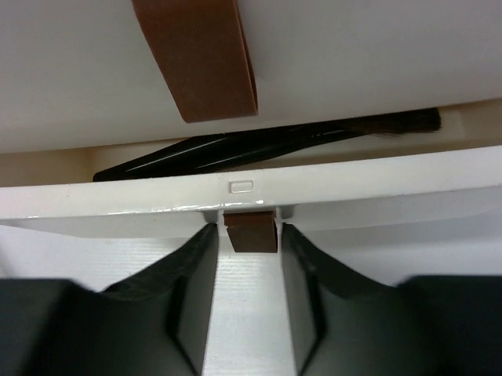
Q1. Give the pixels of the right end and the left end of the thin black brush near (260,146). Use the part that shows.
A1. (440,114) and (92,177)

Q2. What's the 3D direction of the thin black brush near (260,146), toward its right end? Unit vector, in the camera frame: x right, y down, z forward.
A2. x=0.97, y=-0.16, z=-0.16

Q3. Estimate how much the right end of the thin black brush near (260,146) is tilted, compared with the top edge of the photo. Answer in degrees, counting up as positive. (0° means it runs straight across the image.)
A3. 10

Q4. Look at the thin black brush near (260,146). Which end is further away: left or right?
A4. the left end

